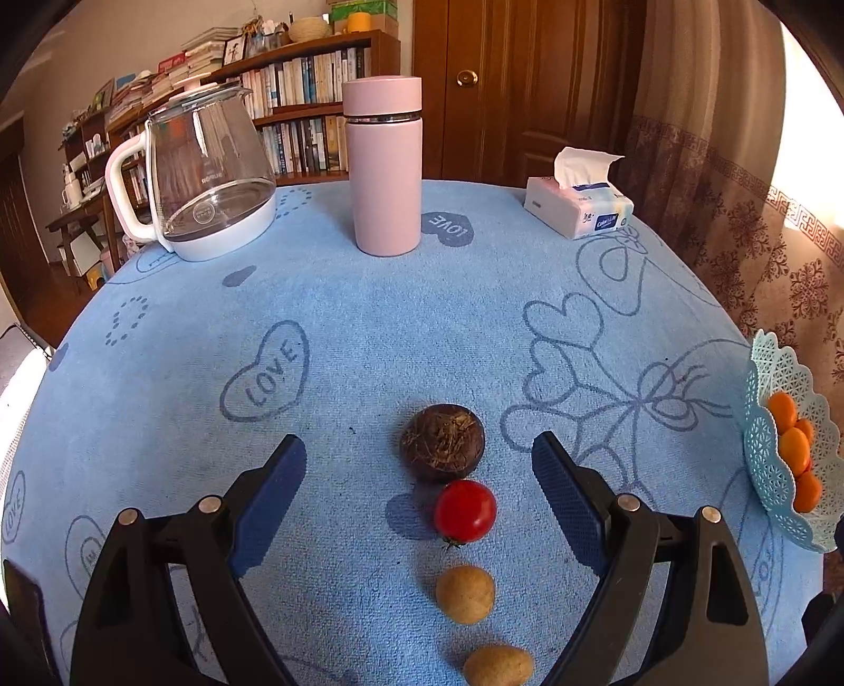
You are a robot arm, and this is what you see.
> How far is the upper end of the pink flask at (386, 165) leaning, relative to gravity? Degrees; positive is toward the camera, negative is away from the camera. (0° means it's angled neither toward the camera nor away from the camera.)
1
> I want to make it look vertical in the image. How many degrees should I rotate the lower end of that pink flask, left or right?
turn it left by 2°
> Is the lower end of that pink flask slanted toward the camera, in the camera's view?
nope
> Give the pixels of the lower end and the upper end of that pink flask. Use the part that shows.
(389, 257) and (383, 75)
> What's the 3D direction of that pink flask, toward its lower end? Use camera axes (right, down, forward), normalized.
(-0.02, 0.65, 0.76)
